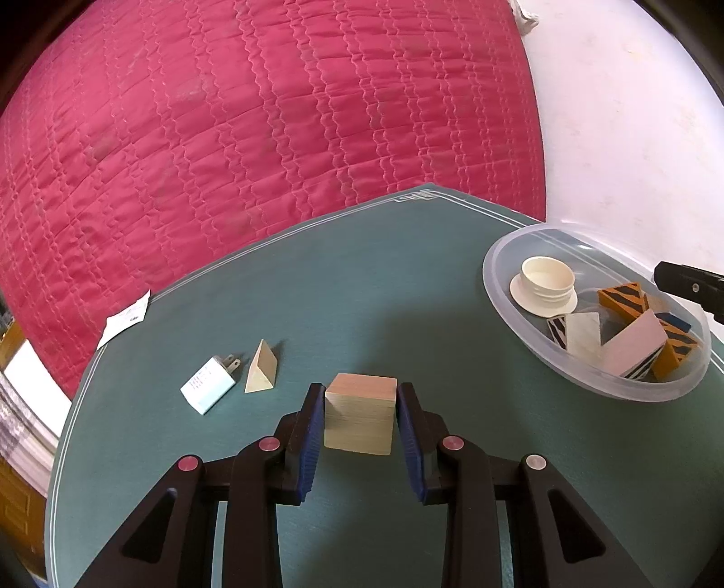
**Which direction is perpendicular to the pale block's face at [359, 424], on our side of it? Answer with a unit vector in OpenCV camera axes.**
x=-0.22, y=0.05, z=-0.97

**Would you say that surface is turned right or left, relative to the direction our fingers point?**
Left.

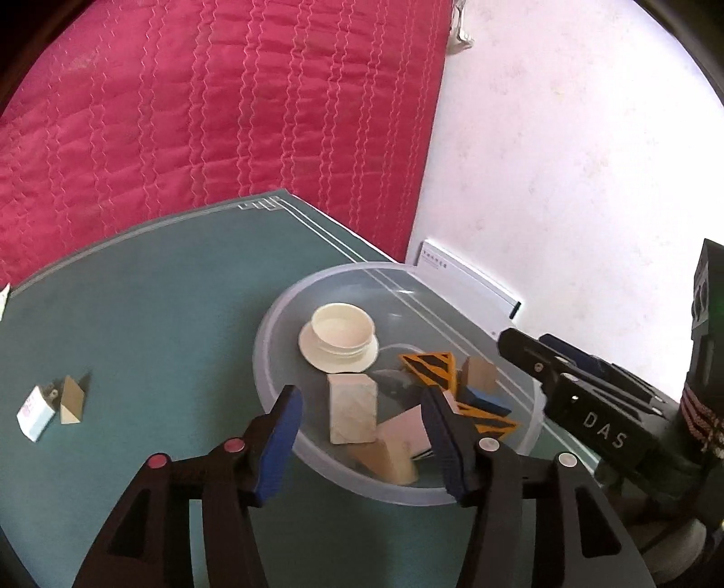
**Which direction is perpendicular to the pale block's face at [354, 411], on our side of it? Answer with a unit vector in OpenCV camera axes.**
x=0.15, y=-0.31, z=-0.94

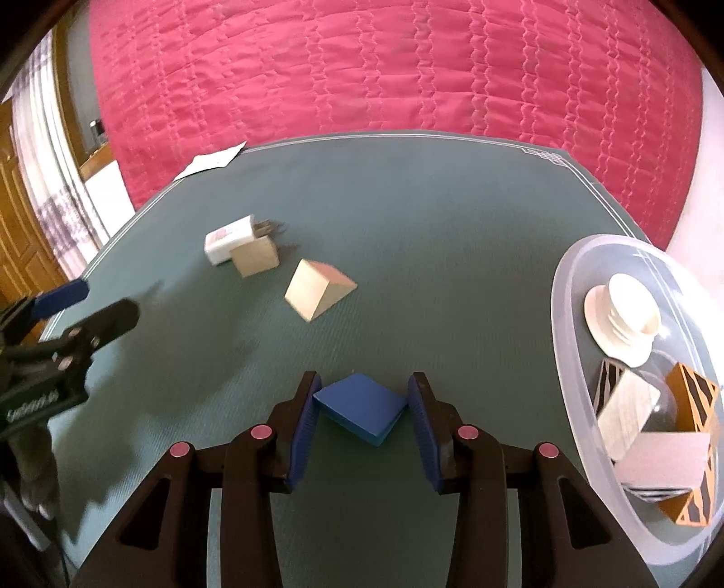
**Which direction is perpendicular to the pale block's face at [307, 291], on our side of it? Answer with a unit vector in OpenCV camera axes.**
x=-0.59, y=-0.06, z=-0.81

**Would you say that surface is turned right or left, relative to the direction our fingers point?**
Left.

